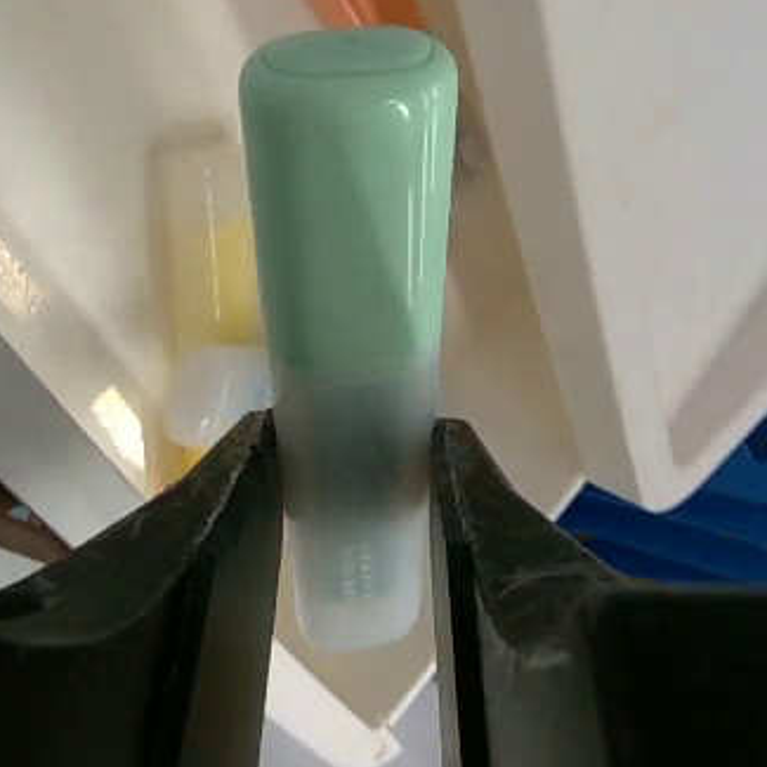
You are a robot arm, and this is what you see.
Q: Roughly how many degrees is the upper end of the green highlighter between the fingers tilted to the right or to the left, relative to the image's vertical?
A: 1 degree to the left.
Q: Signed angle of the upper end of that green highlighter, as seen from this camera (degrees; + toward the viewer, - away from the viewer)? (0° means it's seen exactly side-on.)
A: 45
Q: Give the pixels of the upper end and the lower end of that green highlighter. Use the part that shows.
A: column 348, row 29 and column 362, row 649
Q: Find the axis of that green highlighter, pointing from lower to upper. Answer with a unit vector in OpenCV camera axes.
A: x=0.00, y=-0.74, z=-0.67
